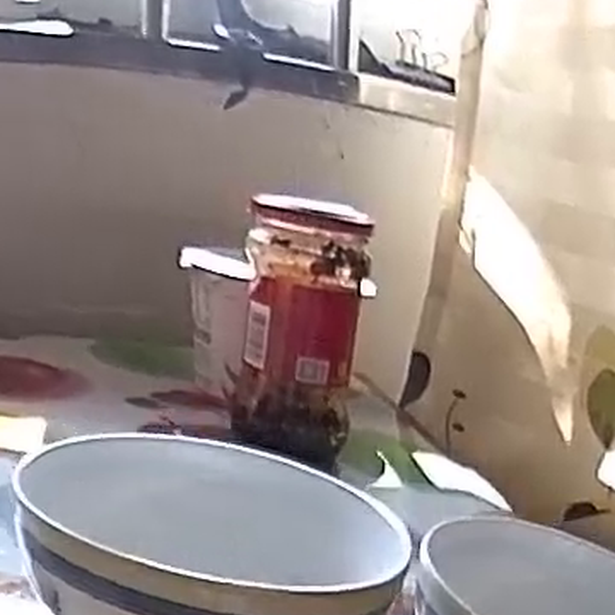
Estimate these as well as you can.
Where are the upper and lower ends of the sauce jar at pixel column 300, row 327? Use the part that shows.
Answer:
column 313, row 199 and column 282, row 456
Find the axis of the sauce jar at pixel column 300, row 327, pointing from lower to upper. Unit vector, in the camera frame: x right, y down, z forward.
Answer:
x=0.16, y=-0.97, z=-0.16
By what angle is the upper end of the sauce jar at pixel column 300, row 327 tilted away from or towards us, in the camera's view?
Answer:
11° towards
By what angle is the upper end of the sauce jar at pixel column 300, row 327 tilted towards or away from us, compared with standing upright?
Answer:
1° away
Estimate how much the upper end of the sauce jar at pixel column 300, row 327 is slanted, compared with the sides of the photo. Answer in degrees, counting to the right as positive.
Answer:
7
